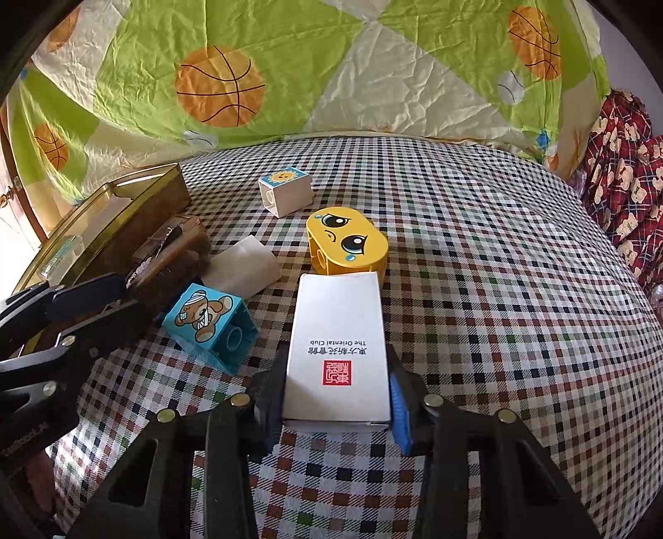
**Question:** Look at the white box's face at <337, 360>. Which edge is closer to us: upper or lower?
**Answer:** the lower edge

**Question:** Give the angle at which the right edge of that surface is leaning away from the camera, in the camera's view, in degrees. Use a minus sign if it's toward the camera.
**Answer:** -2

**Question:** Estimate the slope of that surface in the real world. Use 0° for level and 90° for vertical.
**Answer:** 1 degree

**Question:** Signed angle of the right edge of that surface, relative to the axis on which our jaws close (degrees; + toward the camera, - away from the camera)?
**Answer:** 2

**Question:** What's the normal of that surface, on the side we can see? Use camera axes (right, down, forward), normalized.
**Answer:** [-0.04, -0.70, -0.71]

